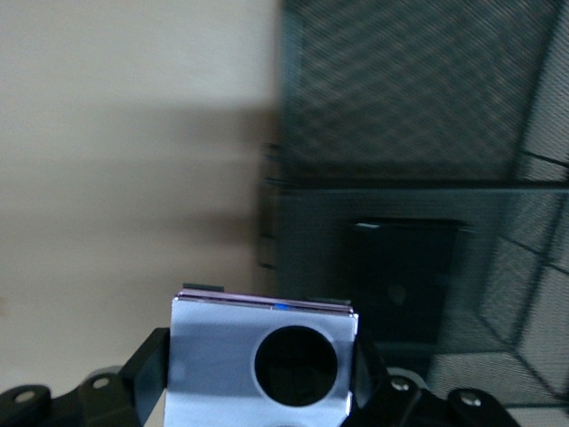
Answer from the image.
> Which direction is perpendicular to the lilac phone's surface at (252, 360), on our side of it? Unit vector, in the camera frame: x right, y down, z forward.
x=-0.03, y=0.04, z=-1.00
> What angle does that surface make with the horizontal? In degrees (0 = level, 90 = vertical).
18°
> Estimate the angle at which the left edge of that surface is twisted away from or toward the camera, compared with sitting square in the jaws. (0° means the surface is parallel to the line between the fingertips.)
away by 2°
